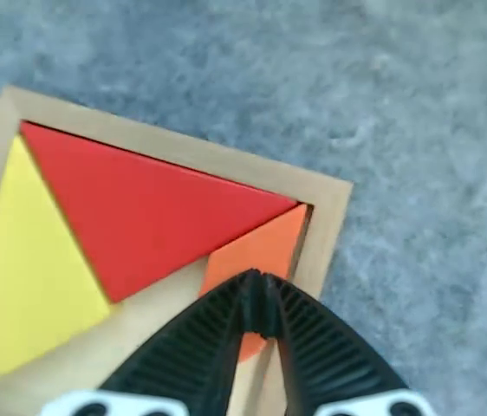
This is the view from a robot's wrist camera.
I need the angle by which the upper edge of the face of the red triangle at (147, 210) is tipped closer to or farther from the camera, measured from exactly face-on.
1 degree closer to the camera
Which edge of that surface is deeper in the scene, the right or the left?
The left edge
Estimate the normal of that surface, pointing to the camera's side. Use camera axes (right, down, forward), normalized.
x=-0.19, y=0.01, z=-0.98
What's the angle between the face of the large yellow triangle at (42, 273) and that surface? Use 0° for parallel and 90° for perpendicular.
1 degree
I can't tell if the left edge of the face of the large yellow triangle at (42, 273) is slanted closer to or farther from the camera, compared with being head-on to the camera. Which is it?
Farther from the camera
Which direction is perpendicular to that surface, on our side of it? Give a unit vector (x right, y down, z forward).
x=-0.20, y=0.03, z=-0.98
